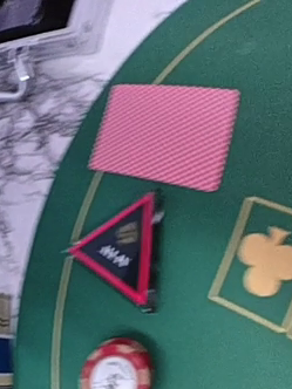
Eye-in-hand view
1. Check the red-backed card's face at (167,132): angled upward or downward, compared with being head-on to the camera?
up
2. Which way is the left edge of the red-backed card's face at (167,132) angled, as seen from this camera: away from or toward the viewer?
away
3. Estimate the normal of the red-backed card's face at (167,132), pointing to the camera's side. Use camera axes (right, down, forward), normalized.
x=-0.42, y=-0.33, z=-0.84
